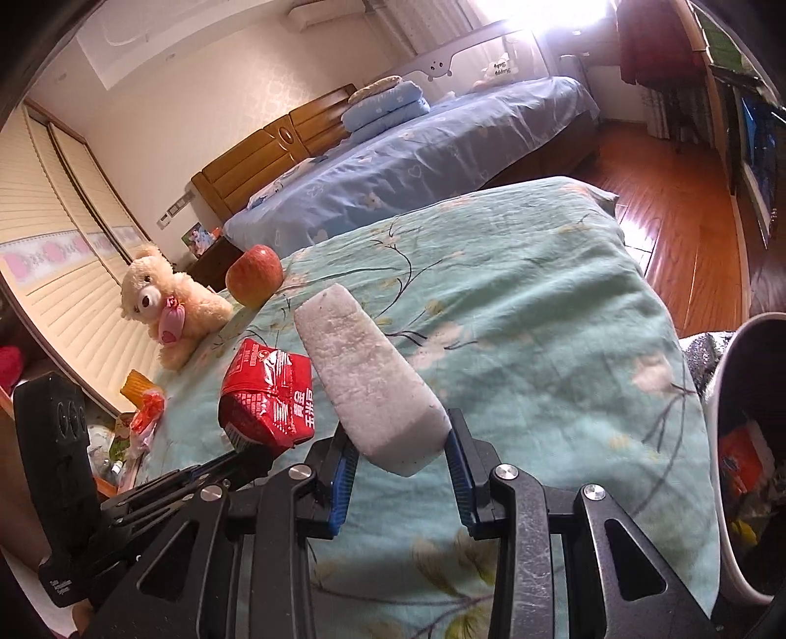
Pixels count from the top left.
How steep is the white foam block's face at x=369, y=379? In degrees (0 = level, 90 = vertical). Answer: 13 degrees
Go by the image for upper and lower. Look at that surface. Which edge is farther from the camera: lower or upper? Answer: Upper
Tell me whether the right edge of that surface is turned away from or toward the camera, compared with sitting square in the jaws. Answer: Toward
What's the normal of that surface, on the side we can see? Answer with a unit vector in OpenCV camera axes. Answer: x=-0.29, y=-0.61, z=-0.74
